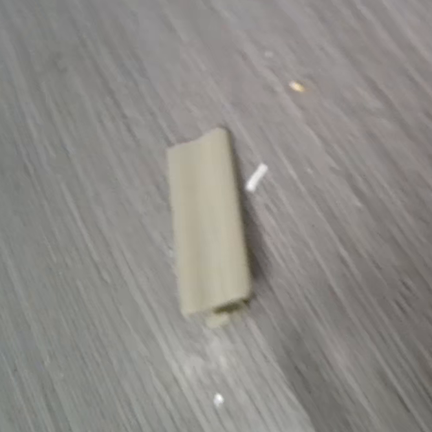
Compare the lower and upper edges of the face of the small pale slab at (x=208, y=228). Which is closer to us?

The lower edge.

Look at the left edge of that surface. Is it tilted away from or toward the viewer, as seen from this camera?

Away from the viewer.

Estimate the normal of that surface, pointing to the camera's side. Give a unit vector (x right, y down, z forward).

[-0.54, -0.21, -0.82]

